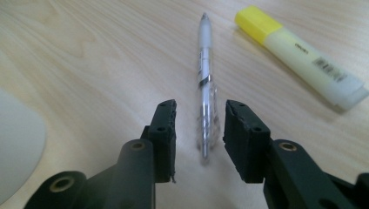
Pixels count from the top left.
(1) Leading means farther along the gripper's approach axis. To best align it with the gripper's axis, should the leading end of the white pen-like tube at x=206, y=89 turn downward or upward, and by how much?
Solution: turn it down by 43 degrees
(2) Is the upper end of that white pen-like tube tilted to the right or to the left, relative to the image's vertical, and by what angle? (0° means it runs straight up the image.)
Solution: left by 2 degrees
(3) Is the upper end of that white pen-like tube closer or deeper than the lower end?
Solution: deeper
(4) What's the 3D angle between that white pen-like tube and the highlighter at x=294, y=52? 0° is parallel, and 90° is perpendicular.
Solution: 33 degrees
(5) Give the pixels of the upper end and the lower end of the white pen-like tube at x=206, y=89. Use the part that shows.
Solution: x=204, y=13 and x=208, y=161
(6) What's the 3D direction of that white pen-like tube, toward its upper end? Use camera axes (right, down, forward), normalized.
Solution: [0.04, -0.87, 0.50]
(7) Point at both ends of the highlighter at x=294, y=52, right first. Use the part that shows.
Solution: x=357, y=102 and x=239, y=9
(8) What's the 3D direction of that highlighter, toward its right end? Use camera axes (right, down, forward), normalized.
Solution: [0.51, 0.73, -0.45]
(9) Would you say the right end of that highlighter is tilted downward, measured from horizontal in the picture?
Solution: yes
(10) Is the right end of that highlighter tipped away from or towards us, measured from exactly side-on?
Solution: towards
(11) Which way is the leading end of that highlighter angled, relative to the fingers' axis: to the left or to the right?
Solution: left
